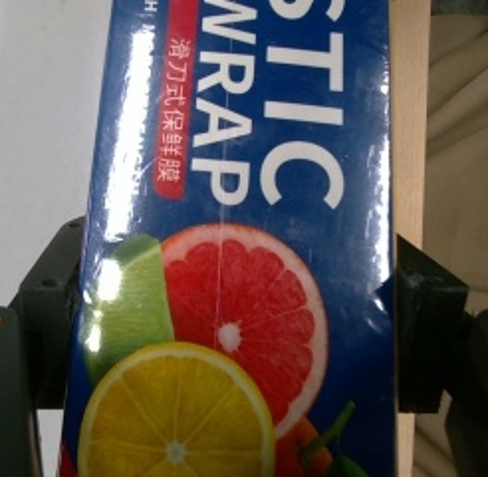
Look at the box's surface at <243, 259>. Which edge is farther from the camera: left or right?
right

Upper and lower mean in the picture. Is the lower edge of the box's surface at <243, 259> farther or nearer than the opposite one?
nearer

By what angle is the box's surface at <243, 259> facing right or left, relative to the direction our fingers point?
right by 1 deg

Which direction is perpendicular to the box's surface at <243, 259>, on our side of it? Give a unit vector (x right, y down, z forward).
x=0.16, y=-0.22, z=-0.96

